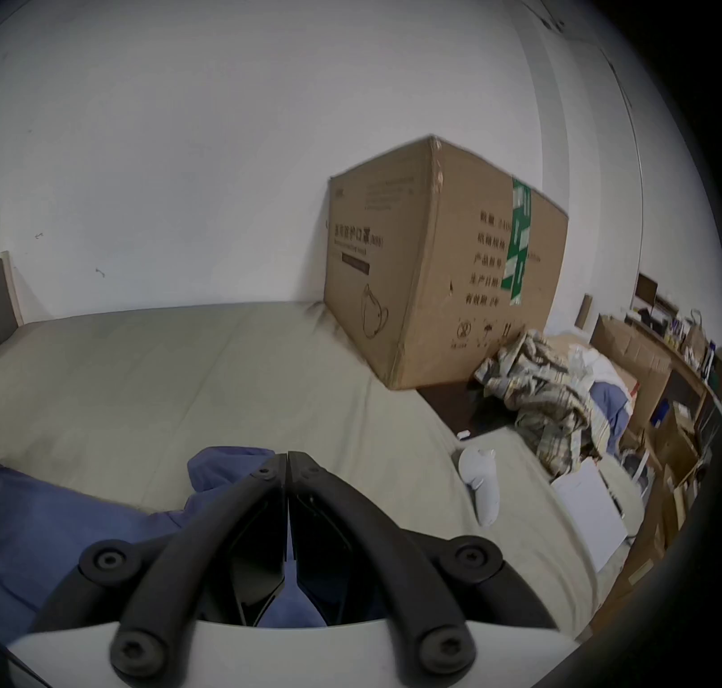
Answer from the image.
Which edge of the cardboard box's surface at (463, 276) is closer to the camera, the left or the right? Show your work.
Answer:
Normal (right, down, forward): (0.33, 0.47, -0.82)
Result: The left edge.
